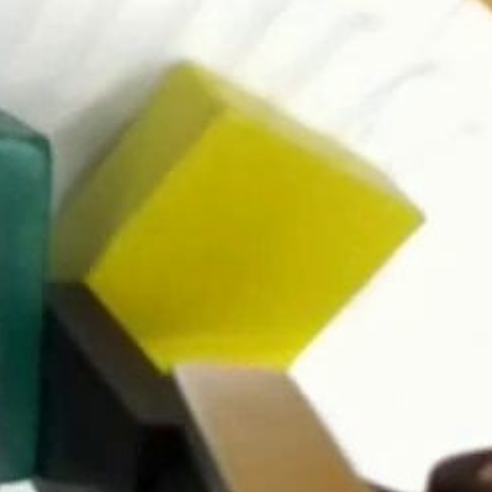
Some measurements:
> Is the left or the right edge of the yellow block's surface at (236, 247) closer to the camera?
The left edge.
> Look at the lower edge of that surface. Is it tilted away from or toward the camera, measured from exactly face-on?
Away from the camera.
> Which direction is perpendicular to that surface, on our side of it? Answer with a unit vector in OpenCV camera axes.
[0.31, 0.37, -0.88]
